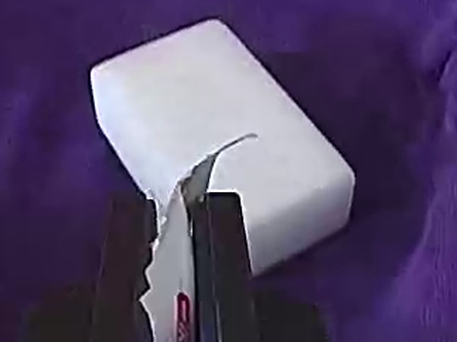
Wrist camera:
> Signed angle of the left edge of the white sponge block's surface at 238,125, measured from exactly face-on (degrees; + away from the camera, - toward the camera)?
6
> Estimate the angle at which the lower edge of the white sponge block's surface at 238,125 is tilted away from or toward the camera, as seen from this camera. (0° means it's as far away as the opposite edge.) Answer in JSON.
{"direction": "toward", "degrees": 36}
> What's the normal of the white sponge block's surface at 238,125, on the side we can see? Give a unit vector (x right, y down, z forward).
(-0.09, -0.55, -0.83)
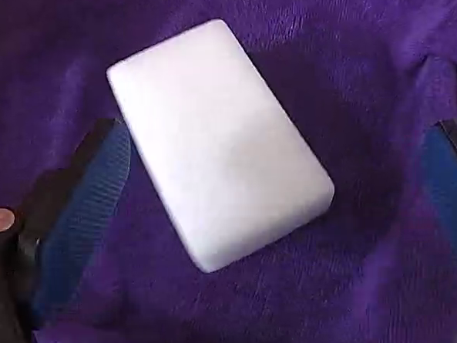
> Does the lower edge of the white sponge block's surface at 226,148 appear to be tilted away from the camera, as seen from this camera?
No.
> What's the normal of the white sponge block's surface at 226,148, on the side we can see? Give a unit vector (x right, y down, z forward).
(-0.20, -0.26, -0.94)
